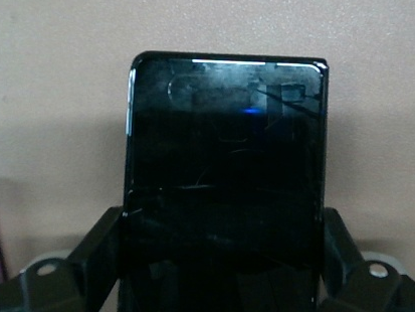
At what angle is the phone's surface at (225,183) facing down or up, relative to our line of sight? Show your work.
Normal (right, down, forward): x=-0.13, y=0.20, z=-0.97
Result: 16° down.
